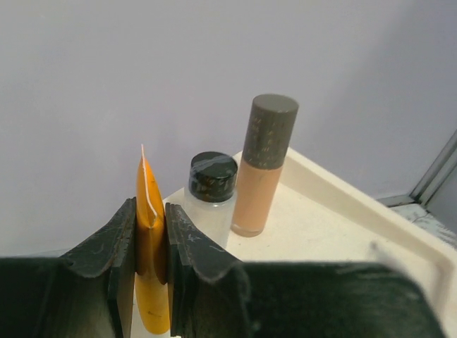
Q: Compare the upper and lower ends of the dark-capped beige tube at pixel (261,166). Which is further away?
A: The lower end
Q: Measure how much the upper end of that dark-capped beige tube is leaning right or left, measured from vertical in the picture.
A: Right by 12°
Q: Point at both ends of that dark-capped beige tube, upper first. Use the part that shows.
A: (277,94) and (246,236)
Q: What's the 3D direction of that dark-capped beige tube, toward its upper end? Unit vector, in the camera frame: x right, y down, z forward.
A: (0.12, -0.83, -0.54)
